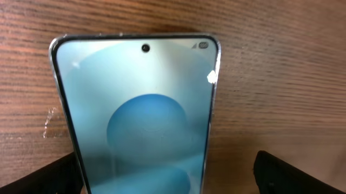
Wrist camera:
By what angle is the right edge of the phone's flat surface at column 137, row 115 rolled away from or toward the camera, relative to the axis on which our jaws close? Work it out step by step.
Normal (right, down, forward): [0.20, 0.40, -0.89]
Line between the fingertips: [1.00, 0.01, 0.00]
Result: 12° away

